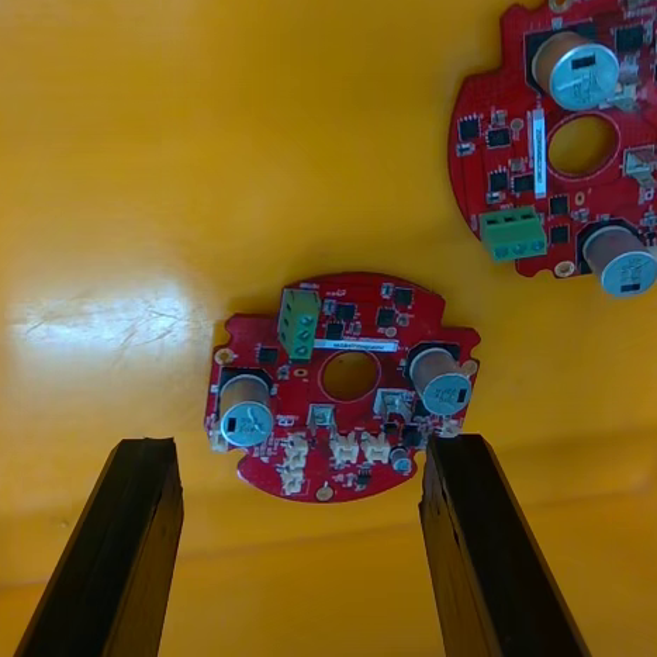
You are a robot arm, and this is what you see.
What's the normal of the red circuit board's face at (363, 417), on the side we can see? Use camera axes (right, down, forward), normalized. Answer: (0.17, 0.49, -0.85)
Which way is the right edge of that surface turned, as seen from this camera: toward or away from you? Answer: Away.
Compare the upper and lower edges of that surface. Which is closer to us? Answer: Upper.
